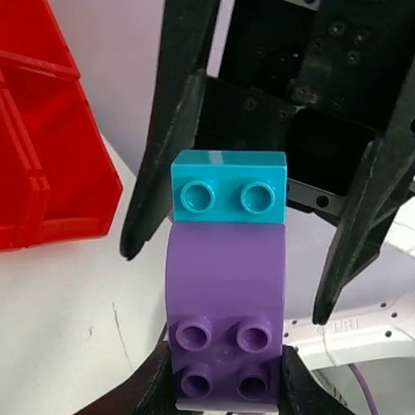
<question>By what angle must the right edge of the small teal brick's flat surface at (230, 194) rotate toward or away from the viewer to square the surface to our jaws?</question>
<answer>Turn it 1° away from the viewer</answer>
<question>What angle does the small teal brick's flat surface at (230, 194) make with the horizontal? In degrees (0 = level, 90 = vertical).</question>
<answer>76°</answer>
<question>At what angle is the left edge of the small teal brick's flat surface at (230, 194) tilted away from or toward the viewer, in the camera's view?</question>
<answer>4° away</answer>
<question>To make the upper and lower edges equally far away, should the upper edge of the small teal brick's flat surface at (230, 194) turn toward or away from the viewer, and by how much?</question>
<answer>Turn it 16° away from the viewer</answer>
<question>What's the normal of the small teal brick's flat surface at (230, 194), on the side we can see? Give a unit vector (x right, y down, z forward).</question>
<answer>x=-0.11, y=0.31, z=-0.95</answer>
